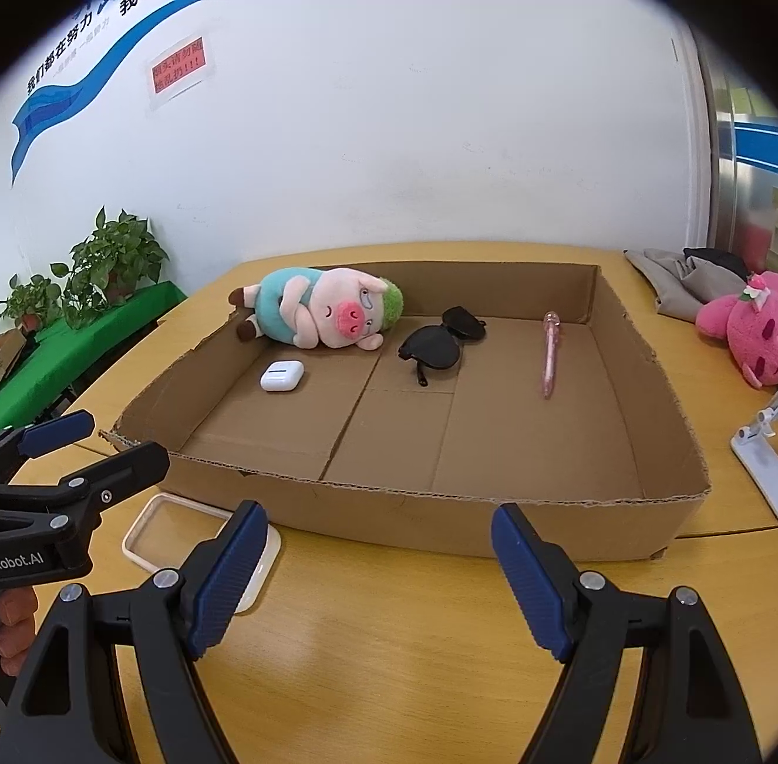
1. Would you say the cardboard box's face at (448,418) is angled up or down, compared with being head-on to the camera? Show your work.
Normal (right, down, forward): [-0.12, -0.80, -0.58]
Result: up
